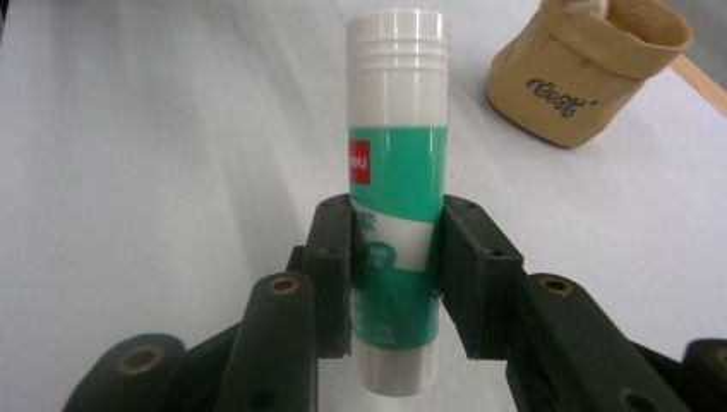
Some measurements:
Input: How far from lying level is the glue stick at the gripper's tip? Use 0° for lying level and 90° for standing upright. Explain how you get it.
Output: Ends: upper [400, 9]; lower [390, 395]
Axis, lower to upper (right, down, forward): (0.01, -0.98, -0.18)
Up: (0.21, -0.53, -0.82)
Result: 42°
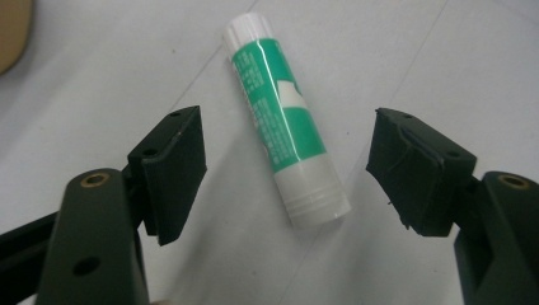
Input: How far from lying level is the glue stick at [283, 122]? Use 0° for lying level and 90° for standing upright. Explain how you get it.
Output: Ends: upper [239, 15]; lower [324, 223]
Axis, lower to upper (right, down, forward): (-0.36, -0.92, 0.17)
Up: (0.07, -0.21, -0.97)
Result: 0°
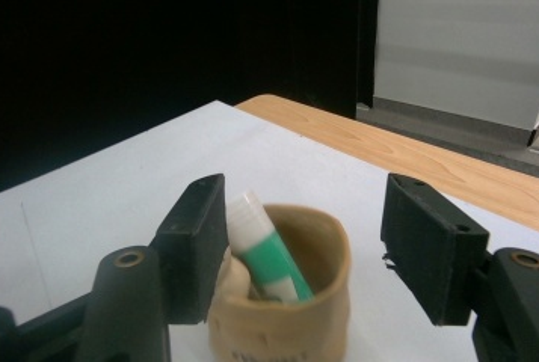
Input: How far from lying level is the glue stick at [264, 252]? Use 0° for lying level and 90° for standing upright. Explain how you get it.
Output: Ends: upper [233, 200]; lower [297, 307]
Axis, lower to upper (right, down, forward): (-0.52, -0.84, 0.16)
Up: (-0.14, -0.80, -0.58)
Result: 41°
